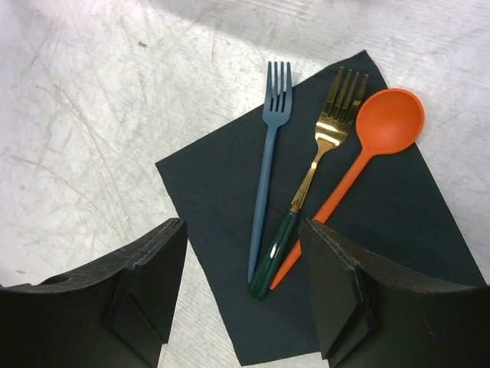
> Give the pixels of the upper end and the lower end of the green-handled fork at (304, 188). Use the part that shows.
(358, 72) and (252, 298)
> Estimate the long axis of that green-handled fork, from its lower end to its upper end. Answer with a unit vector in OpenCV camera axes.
(0.39, -0.90, -0.18)
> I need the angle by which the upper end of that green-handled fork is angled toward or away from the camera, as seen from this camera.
Toward by 8 degrees.
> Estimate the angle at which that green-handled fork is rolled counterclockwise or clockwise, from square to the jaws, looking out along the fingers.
Clockwise by 28 degrees.
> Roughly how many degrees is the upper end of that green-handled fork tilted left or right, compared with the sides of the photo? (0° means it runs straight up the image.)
Right by 25 degrees.
